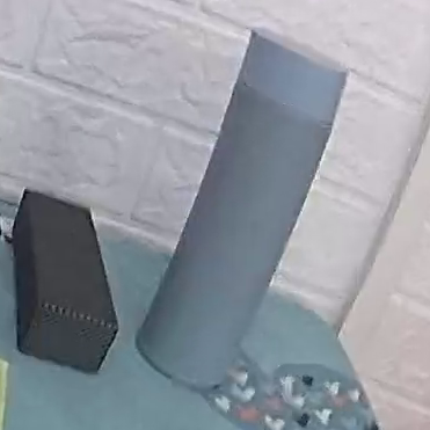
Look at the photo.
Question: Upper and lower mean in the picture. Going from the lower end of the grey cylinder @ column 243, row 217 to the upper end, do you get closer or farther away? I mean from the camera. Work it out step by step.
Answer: Ends: upper column 302, row 51; lower column 168, row 376
Axis, lower to upper (right, down, forward): [0.40, -0.87, -0.28]
Result: Closer

